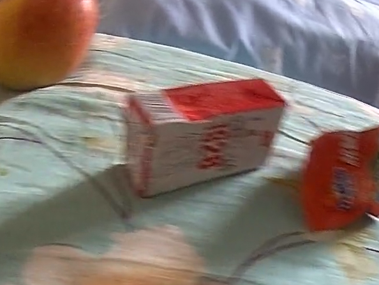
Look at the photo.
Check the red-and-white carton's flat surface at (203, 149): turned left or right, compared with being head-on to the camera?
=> right
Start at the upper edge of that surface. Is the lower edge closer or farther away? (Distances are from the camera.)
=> farther away
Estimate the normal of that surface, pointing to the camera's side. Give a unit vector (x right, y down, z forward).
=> x=0.48, y=0.52, z=-0.70
